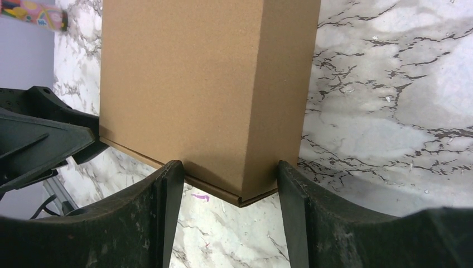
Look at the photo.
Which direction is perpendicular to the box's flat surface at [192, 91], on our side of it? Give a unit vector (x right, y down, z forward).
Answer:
[-0.63, 0.05, -0.78]
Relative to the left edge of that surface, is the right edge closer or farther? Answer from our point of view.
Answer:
closer
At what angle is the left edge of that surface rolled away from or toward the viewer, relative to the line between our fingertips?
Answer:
away from the viewer by 38°
